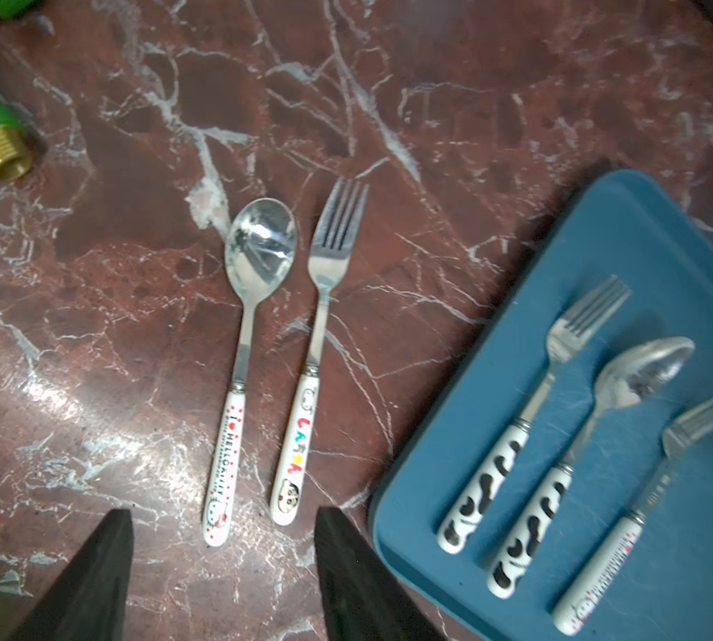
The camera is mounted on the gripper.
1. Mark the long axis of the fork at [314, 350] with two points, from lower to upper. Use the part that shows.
[283, 526] and [344, 179]
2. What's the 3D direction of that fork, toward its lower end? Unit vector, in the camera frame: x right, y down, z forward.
(-0.17, 0.98, -0.08)
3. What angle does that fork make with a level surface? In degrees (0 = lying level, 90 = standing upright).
5°.
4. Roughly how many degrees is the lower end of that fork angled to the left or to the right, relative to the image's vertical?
10° to the left.
